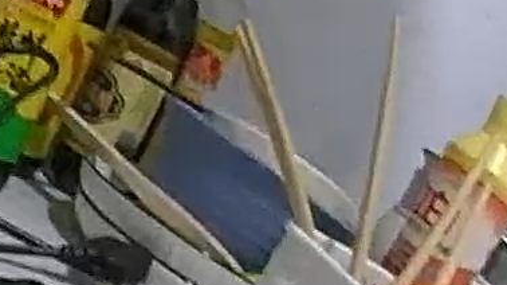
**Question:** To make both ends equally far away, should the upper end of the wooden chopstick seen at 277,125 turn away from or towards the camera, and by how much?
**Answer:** turn it 1 degree away from the camera

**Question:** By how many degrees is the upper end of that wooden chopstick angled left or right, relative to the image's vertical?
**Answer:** 17 degrees left

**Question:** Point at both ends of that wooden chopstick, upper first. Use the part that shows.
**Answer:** 241,20 and 307,233

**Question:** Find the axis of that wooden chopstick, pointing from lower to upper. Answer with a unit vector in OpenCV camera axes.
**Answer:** x=-0.26, y=-0.97, z=-0.02

